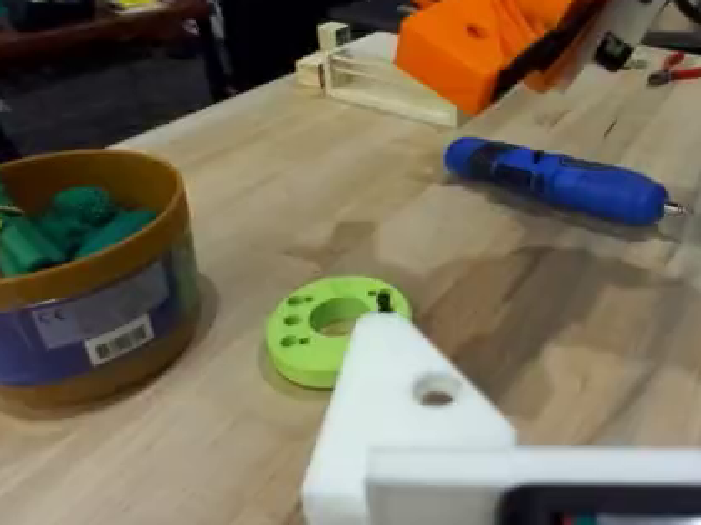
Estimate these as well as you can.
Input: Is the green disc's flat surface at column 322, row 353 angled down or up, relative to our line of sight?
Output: up
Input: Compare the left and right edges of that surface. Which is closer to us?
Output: right
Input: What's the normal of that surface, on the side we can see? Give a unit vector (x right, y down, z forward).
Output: [-0.10, -0.80, -0.59]
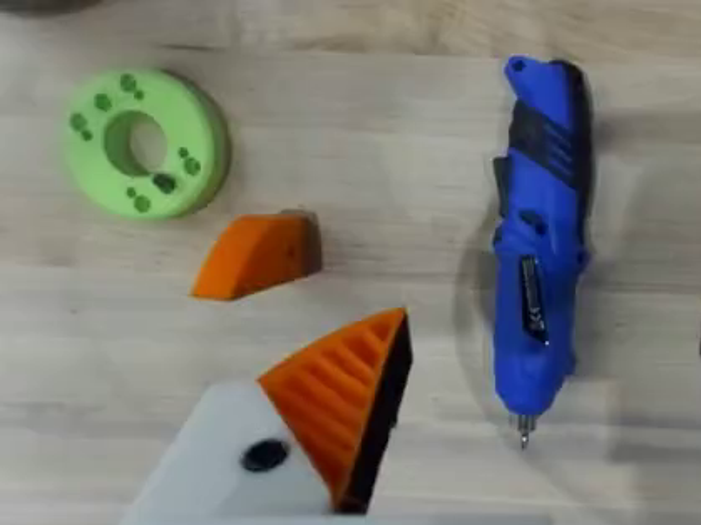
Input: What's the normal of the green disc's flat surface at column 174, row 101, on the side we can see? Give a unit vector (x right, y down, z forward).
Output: [-0.32, 0.11, -0.94]
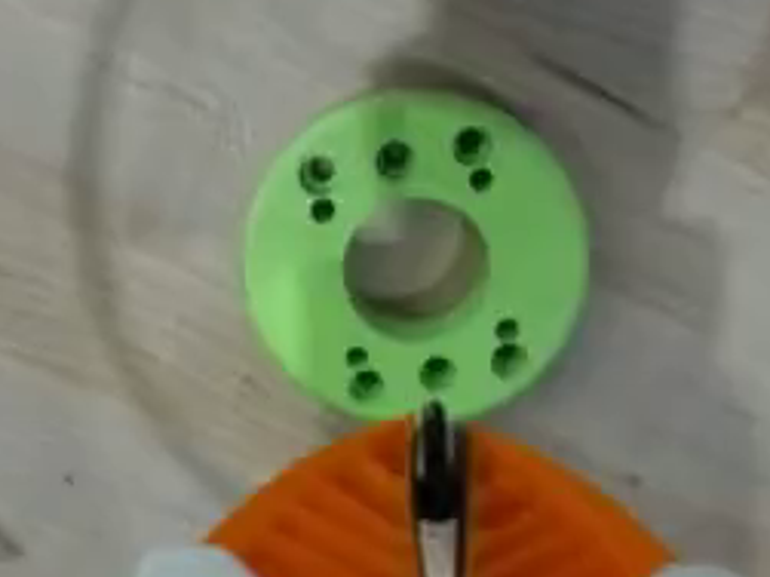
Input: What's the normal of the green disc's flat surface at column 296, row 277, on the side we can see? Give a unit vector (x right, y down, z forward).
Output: [0.00, 0.30, -0.96]
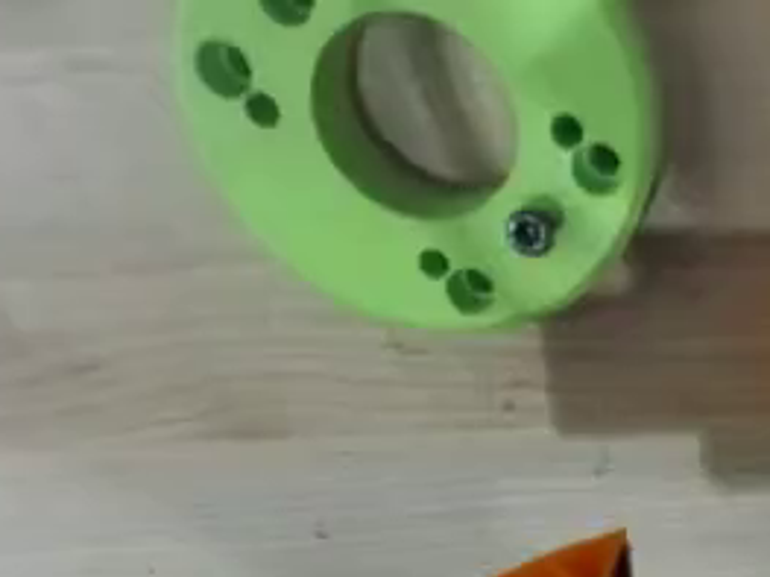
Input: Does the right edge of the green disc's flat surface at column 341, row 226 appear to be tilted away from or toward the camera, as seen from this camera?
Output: toward
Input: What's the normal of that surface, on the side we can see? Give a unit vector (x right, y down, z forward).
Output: [-0.32, 0.39, -0.86]
